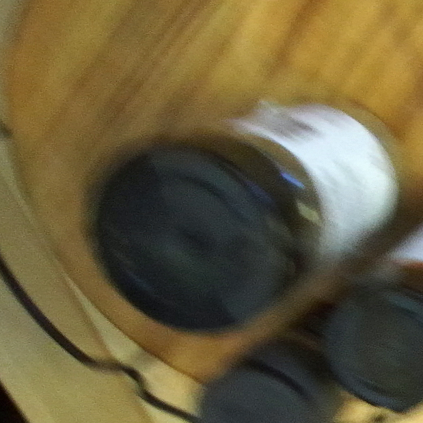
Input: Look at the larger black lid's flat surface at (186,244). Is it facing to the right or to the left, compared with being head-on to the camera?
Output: to the left
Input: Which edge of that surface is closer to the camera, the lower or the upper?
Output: the upper edge
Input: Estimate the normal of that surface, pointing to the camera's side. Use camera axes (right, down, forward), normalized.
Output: (-0.45, 0.23, -0.86)
